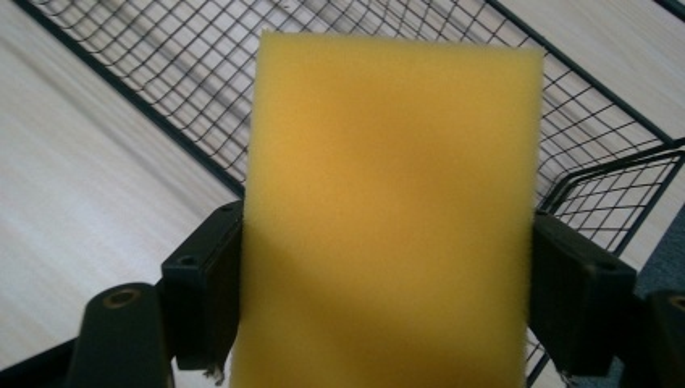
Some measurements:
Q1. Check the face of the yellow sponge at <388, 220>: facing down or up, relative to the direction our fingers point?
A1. Up

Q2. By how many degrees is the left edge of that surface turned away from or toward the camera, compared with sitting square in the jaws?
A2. 0 degrees

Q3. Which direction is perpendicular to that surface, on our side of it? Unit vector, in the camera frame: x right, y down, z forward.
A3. x=0.00, y=0.00, z=-1.00

